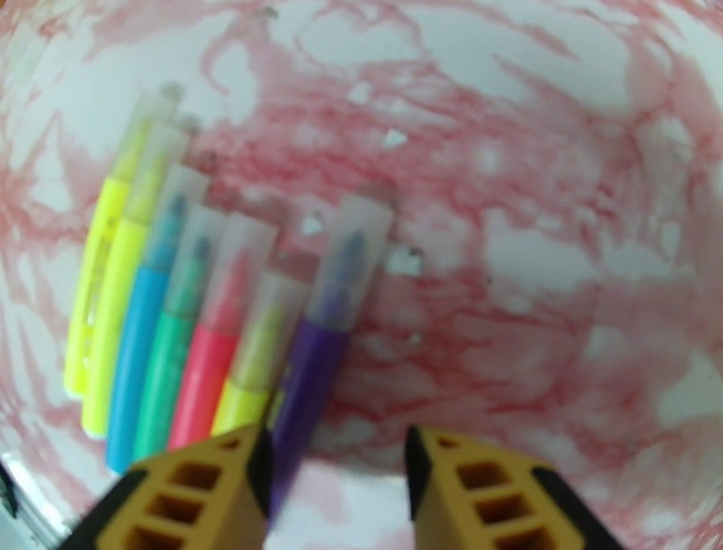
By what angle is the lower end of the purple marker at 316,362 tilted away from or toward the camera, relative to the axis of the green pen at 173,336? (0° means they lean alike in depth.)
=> 2 degrees toward
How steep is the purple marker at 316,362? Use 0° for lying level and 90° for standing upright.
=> 5 degrees
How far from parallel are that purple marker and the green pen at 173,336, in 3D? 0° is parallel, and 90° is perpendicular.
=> 3 degrees
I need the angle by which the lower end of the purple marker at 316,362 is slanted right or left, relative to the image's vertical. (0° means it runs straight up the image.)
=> 18 degrees left
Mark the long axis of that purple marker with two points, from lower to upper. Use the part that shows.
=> 265,519 and 369,199
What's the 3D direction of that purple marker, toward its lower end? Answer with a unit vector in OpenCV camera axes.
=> x=-0.30, y=0.95, z=-0.03
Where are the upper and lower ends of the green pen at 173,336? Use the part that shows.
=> 211,208 and 149,464
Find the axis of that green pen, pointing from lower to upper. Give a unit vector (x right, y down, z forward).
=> x=0.33, y=-0.94, z=-0.01
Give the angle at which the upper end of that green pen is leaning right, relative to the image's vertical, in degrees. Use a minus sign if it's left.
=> 14
